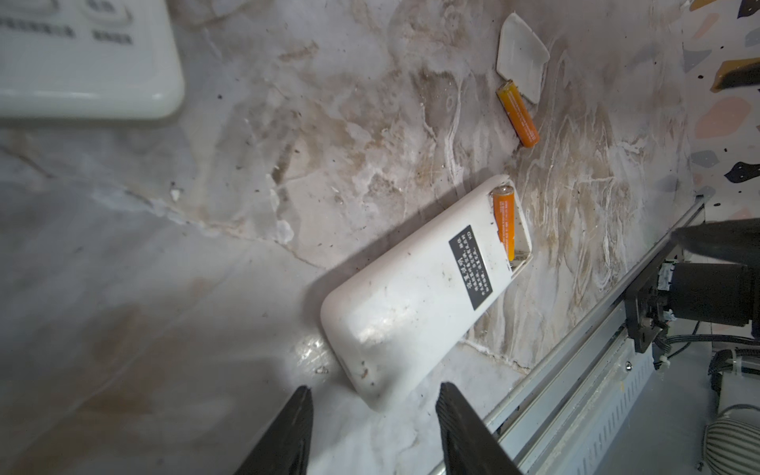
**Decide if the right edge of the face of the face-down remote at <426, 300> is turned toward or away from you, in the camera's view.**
Away

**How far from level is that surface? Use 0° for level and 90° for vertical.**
1°

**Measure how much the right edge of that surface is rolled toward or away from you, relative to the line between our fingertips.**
Away by 29°

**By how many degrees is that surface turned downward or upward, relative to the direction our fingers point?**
Up by 27°

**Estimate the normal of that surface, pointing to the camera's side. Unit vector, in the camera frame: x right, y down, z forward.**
x=0.52, y=-0.05, z=-0.85

